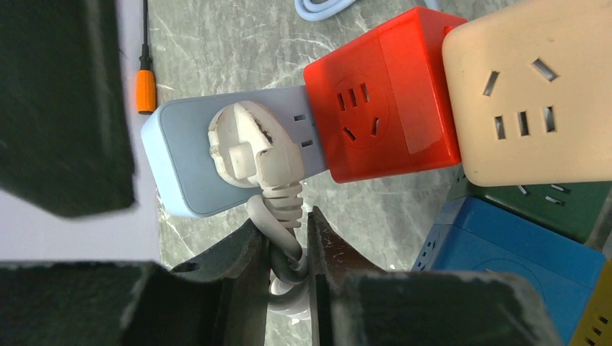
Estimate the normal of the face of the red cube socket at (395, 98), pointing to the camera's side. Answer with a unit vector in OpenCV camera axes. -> [-0.67, 0.25, -0.70]
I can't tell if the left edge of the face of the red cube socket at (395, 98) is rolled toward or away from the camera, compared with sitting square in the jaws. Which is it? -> away from the camera
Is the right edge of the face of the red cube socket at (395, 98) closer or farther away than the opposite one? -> closer
